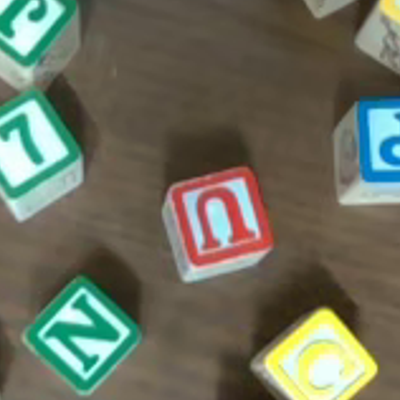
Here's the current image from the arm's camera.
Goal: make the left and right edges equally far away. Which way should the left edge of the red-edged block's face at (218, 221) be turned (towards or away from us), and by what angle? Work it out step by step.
Normal (right, down, forward): [0.12, -0.24, -0.96]
Result: turn it away from us by 8 deg

